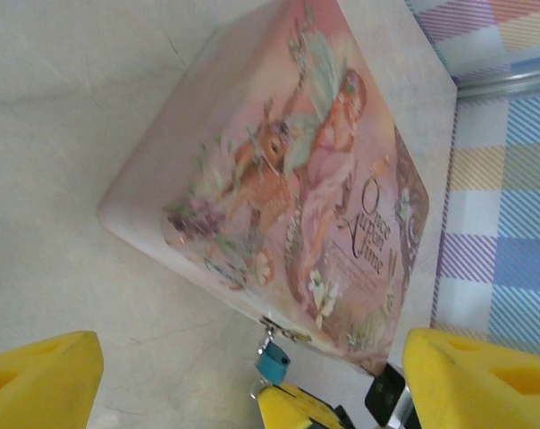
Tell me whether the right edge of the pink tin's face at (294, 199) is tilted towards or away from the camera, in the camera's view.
away from the camera
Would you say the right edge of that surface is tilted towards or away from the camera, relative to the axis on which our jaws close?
away from the camera
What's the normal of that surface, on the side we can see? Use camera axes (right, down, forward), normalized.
(0.74, 0.06, -0.67)
